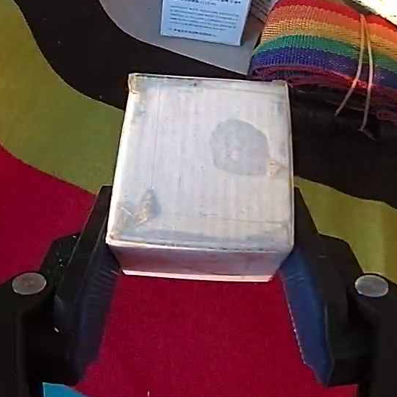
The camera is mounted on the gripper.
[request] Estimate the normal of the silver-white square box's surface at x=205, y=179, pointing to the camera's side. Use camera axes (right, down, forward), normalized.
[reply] [0.03, -0.35, -0.94]
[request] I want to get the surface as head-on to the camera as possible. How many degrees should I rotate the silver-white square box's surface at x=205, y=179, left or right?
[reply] turn it 3 deg left
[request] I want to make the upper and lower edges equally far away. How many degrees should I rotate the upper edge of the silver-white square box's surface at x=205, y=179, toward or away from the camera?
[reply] turn it 23 deg toward the camera
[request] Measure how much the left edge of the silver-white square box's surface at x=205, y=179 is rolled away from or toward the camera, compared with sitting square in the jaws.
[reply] 1 deg toward
